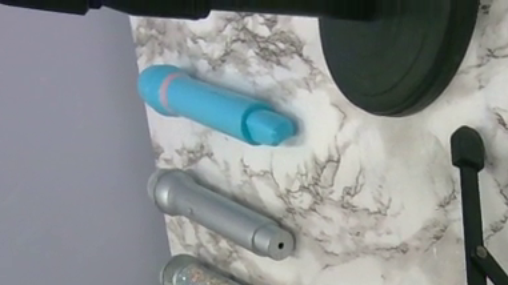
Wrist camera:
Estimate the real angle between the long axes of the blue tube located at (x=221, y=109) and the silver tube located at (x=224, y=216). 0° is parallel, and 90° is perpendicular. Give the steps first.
Ends: right (x=298, y=137); left (x=138, y=80)
Axis, left to right (right, down, forward): [0.55, 0.20, -0.81]
Other ends: right (x=293, y=251); left (x=148, y=180)
Other axis, left to right: [0.54, 0.14, -0.83]
Result: 4 degrees
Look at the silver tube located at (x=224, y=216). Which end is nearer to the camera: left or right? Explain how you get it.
Ends: right (x=293, y=251); left (x=148, y=180)
Axis, left to right (right, down, forward): [0.54, 0.14, -0.83]
Result: the right end
